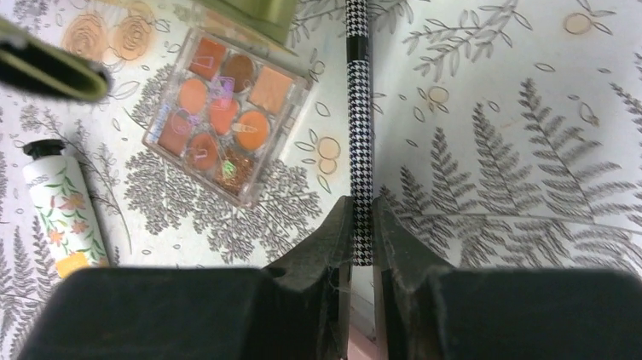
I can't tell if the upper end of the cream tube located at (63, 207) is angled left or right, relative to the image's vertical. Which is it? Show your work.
Ends: upper (41, 140); lower (85, 273)
Result: left
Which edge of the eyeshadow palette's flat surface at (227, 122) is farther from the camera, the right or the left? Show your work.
Normal (right, down, forward): x=-0.40, y=-0.03, z=-0.92
Result: left
